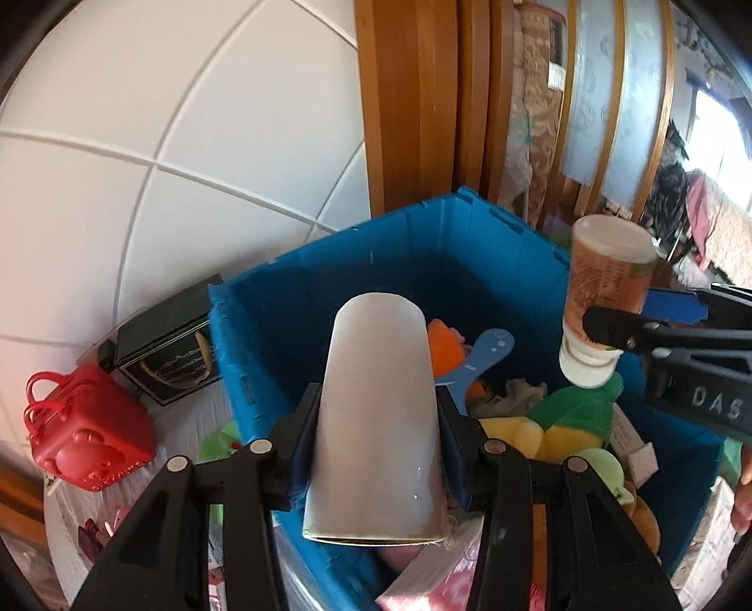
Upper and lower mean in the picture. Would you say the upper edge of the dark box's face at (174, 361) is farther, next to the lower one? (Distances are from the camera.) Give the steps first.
Normal (right, down, forward): x=0.48, y=0.58, z=-0.66
Result: No
